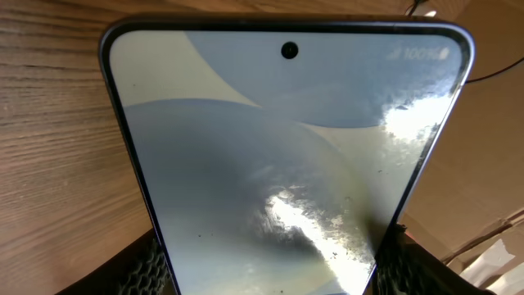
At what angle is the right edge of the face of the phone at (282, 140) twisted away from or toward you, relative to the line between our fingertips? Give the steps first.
Normal (right, down, forward): [0.01, 0.50, -0.87]
Line between the fingertips: [1.00, 0.01, 0.00]
Result: 1° away from me.
